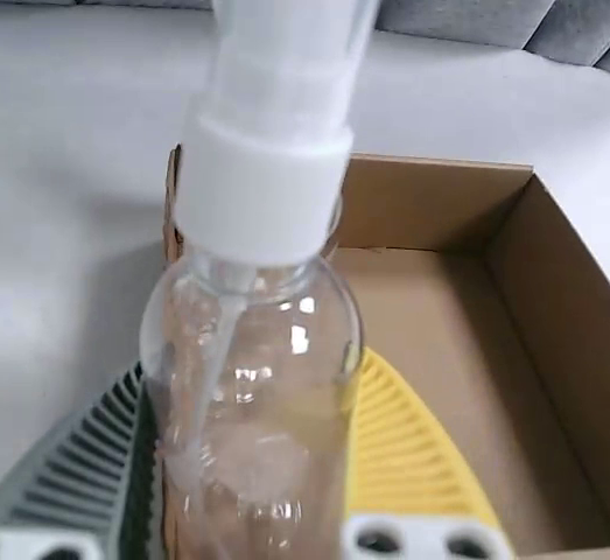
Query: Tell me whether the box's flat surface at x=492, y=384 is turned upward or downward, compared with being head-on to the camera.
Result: Up.
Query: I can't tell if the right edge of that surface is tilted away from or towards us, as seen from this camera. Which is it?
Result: Away.
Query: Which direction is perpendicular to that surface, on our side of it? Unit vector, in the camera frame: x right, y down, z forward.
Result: x=0.20, y=-0.65, z=-0.73
